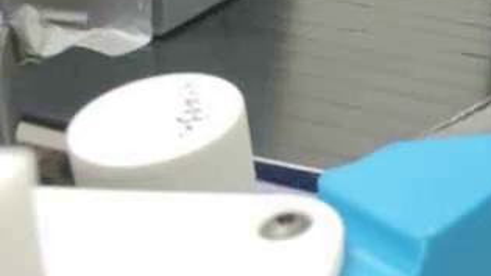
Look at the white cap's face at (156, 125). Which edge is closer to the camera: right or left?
the right edge

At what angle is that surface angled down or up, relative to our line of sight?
55 degrees up

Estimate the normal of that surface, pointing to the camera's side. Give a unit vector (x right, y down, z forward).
[-0.16, -0.78, -0.60]

